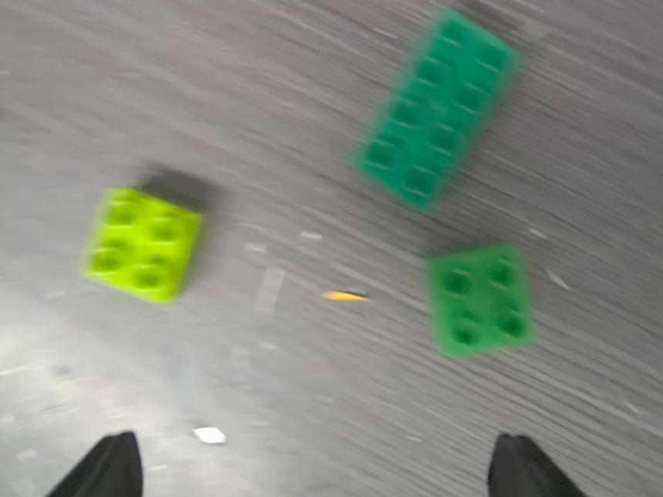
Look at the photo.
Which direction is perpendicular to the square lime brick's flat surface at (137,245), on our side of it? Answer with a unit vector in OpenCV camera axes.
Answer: (-0.03, 0.02, -1.00)
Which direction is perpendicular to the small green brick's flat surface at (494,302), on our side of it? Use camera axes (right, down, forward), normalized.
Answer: (-0.07, -0.02, -1.00)
